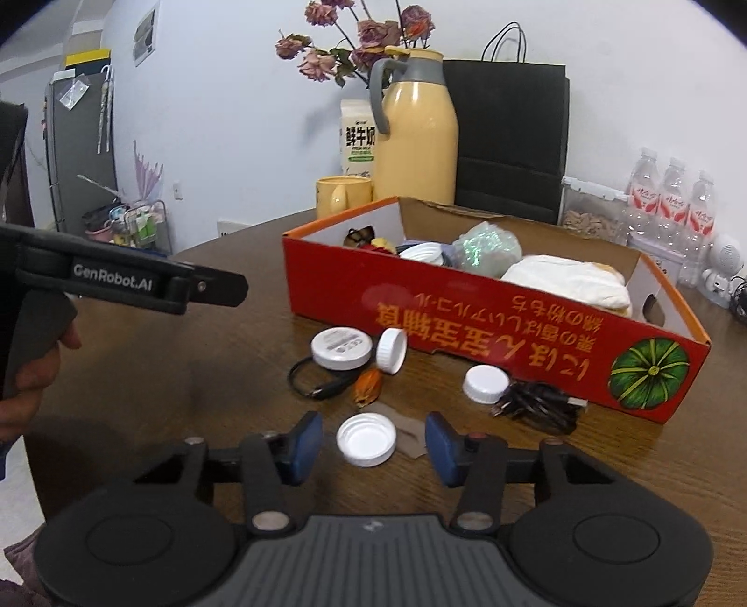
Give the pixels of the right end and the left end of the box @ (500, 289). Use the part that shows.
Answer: (706, 360) and (283, 239)
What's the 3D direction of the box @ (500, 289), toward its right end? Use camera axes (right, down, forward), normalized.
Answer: x=0.86, y=0.25, z=-0.45
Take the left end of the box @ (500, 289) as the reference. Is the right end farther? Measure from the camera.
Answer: No
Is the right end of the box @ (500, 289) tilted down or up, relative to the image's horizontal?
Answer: Down
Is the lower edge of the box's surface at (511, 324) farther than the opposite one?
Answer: Yes
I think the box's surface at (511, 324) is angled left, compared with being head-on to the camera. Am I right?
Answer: Yes
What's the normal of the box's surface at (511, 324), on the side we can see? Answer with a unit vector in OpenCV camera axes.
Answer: x=-0.46, y=0.44, z=-0.77
